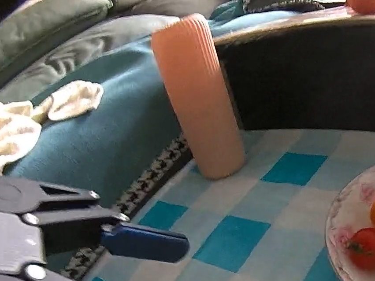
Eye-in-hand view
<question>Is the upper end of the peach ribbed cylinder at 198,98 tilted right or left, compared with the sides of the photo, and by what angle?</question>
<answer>23° left</answer>
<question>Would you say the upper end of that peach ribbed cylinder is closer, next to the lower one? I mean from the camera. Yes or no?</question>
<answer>Yes</answer>
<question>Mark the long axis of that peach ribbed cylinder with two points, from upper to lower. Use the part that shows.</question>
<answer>169,24 and 231,174</answer>
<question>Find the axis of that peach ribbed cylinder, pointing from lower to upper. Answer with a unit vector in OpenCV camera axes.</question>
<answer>x=-0.43, y=-0.83, z=-0.35</answer>
